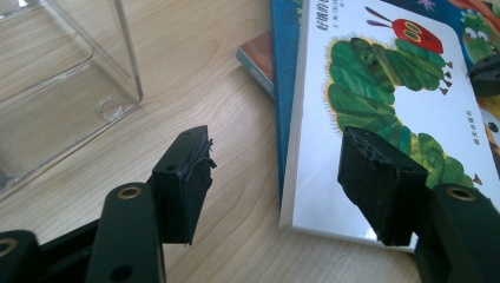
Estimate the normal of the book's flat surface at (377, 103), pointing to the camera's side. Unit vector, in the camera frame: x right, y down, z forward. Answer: [0.22, -0.39, -0.89]
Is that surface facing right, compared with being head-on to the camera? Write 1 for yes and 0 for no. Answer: 1
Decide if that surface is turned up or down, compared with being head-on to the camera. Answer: Up
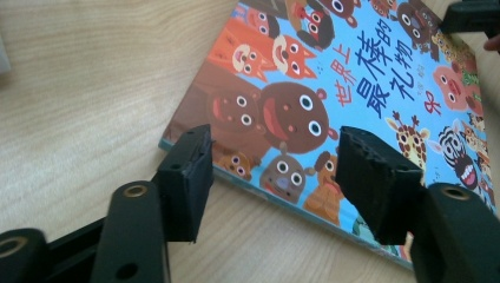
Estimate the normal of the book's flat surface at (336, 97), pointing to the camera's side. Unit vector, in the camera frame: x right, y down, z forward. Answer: [0.43, -0.28, -0.86]
